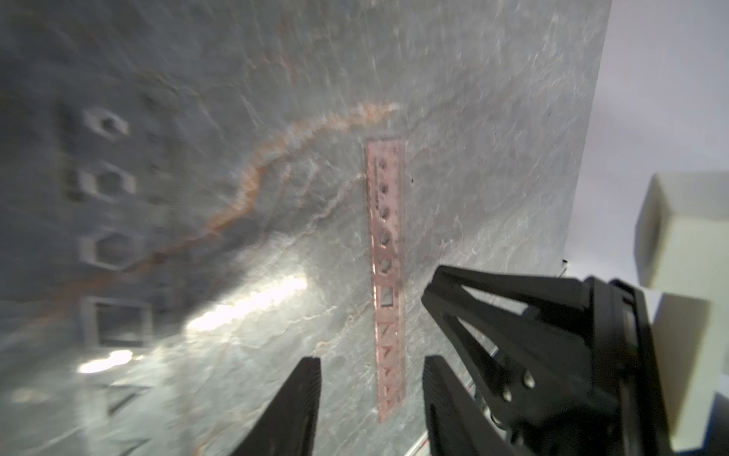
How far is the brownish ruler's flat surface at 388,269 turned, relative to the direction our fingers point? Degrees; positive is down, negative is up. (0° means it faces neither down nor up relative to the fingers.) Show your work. Normal (right, down, forward): [0.64, 0.22, -0.74]
Fingers: [0.01, -0.46, 0.89]
Result: -11
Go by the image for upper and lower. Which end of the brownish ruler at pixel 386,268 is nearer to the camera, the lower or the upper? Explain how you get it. Ends: lower 391,421; upper 381,138
Axis, upper to lower (right, down, forward): [0.06, 0.94, 0.32]
Result: upper
